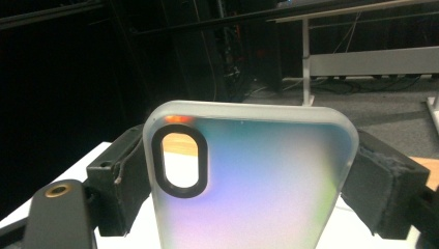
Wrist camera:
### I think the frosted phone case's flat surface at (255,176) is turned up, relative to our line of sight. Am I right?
No

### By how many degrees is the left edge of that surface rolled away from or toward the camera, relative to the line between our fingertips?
Away by 2 degrees

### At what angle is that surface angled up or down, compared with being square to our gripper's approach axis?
Down by 7 degrees

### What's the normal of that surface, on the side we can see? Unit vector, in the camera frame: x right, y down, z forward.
x=-0.03, y=0.42, z=-0.91

